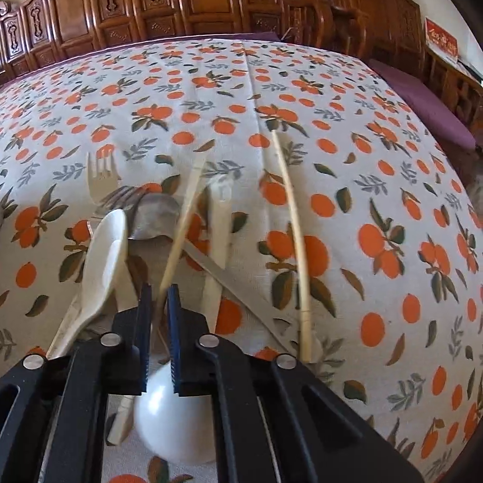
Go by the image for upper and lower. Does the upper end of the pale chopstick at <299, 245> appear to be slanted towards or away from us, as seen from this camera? away from us
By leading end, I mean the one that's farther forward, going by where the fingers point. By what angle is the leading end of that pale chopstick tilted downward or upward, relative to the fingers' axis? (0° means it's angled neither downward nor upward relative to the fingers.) 43° upward
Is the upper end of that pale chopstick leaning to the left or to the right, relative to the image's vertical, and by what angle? 8° to the left
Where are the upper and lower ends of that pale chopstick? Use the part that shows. <272, 129> and <305, 363>
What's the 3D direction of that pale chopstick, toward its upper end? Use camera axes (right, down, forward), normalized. [-0.02, -0.86, 0.51]
